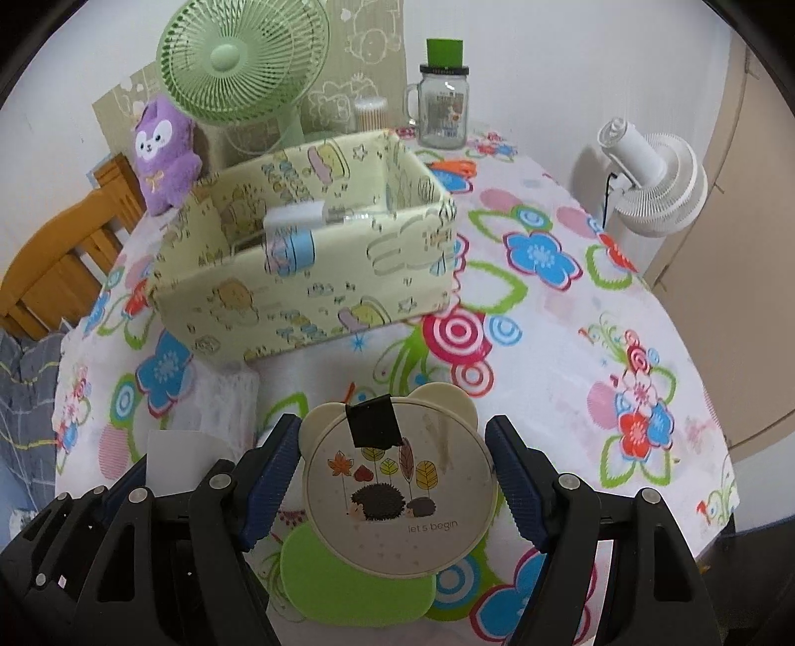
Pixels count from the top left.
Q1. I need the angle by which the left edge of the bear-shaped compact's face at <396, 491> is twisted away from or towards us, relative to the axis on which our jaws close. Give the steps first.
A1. Normal (right, down, forward): x=-0.06, y=-0.34, z=-0.94
Line between the fingertips: x=1.00, y=0.00, z=0.01
Result: 4° away.

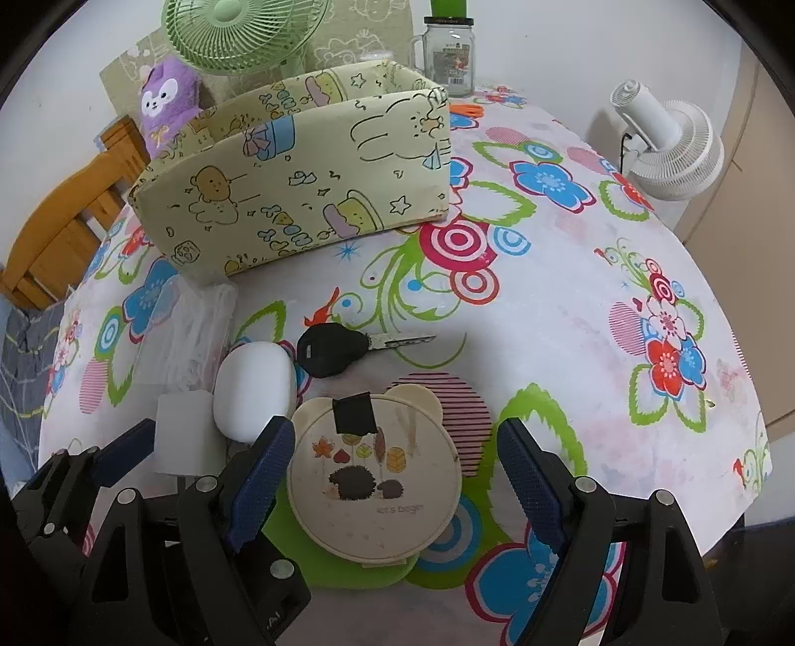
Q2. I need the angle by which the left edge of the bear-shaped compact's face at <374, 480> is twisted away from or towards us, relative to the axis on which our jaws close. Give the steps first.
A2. Normal (right, down, forward): x=-0.07, y=-0.56, z=-0.83
Line between the fingertips: x=1.00, y=0.00, z=0.01
Result: 5° away.

